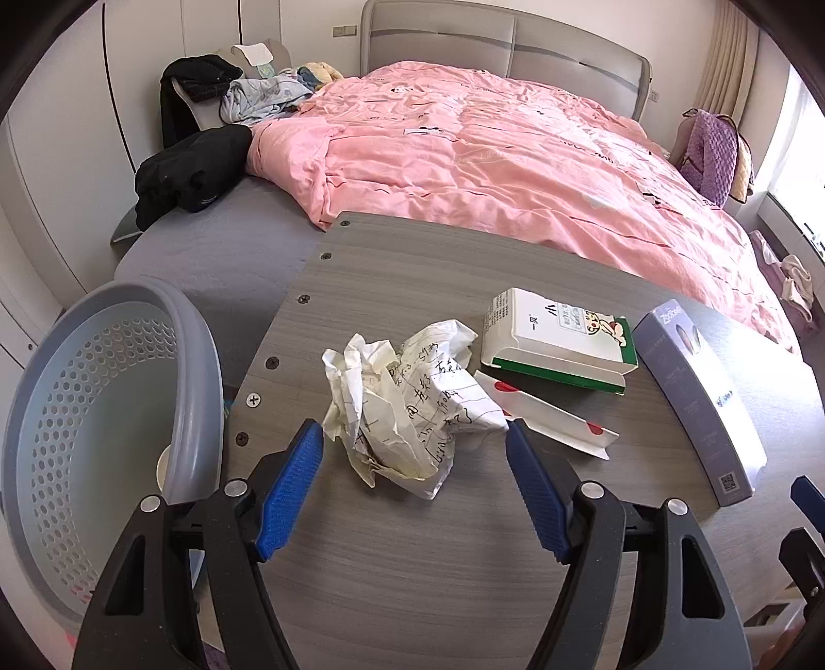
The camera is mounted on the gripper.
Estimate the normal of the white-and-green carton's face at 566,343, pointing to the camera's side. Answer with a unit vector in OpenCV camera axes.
x=0.05, y=-0.57, z=-0.82

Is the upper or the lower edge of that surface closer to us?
Lower

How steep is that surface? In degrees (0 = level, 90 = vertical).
2 deg

